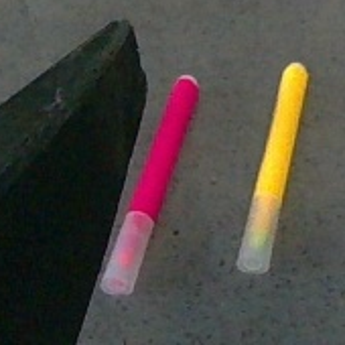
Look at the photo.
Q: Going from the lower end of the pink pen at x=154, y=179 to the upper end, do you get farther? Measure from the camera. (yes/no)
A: Yes
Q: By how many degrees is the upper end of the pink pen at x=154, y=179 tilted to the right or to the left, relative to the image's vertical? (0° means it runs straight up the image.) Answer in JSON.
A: {"direction": "right", "degrees": 19}
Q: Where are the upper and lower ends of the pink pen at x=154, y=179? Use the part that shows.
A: x=190, y=76 and x=113, y=294
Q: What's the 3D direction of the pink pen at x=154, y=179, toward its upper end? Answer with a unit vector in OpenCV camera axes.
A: (0.23, -0.77, 0.59)
